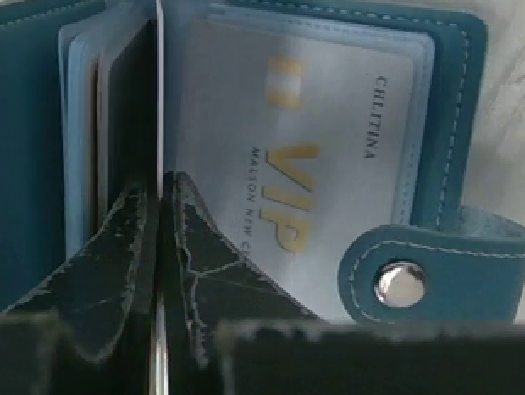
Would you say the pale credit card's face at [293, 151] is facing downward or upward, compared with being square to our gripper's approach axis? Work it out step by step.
Normal (right, down, forward): [-0.18, 0.27, -0.94]
Fingers: [-0.07, -0.85, 0.52]
Result: Up.
